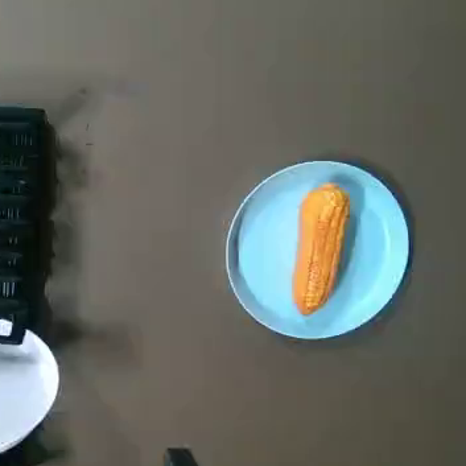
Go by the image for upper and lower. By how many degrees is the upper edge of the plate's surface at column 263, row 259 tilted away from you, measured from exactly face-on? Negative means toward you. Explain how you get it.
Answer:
Normal (right, down, forward): x=0.27, y=0.06, z=-0.96
Result: -6
